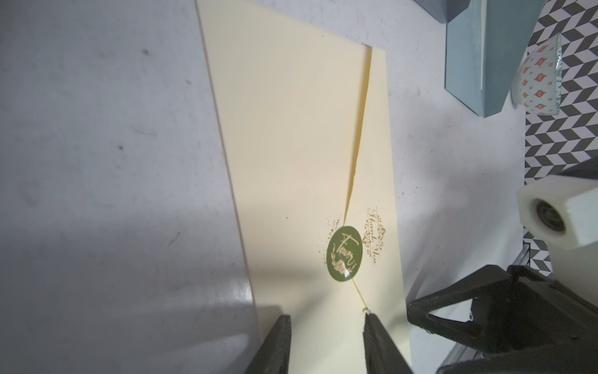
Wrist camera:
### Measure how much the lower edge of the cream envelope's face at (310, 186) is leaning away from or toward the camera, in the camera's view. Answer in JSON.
{"direction": "toward", "degrees": 2}

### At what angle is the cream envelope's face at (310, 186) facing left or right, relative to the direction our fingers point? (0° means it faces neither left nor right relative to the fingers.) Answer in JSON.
{"direction": "right", "degrees": 41}

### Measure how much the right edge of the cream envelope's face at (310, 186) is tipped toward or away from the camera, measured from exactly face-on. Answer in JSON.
{"direction": "away", "degrees": 36}

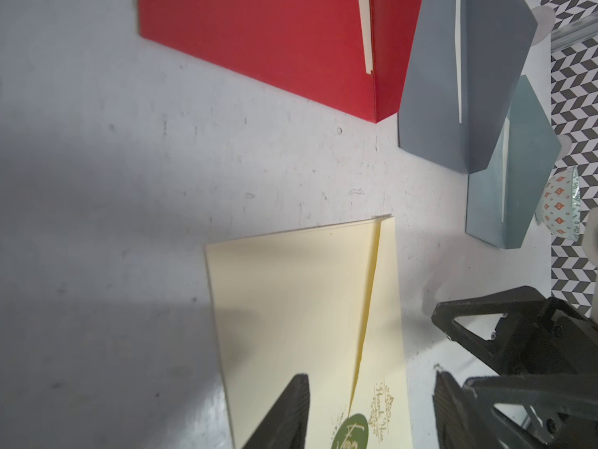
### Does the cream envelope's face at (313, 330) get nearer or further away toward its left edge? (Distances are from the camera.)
nearer

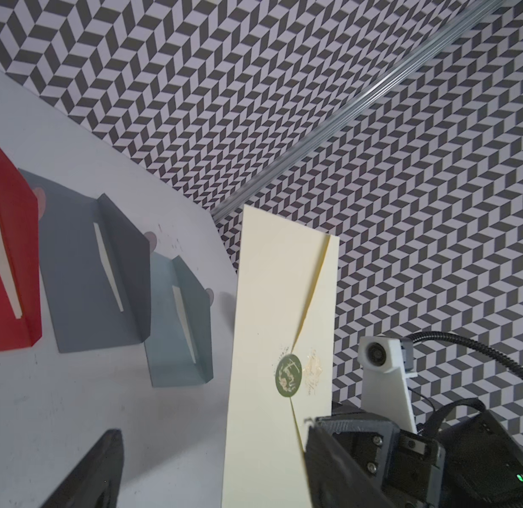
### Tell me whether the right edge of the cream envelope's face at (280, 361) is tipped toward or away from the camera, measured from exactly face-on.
away

